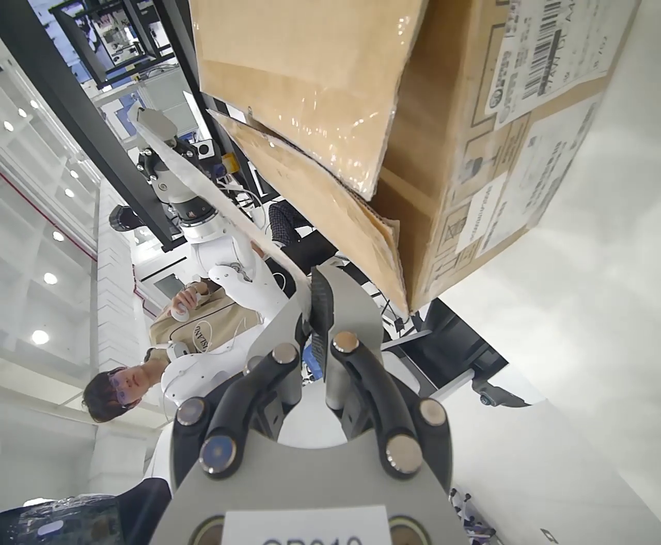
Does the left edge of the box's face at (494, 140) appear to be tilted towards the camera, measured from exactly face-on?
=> Yep.
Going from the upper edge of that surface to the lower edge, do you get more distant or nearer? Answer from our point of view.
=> More distant.
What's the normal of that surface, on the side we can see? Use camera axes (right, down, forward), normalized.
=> x=0.52, y=0.62, z=-0.59
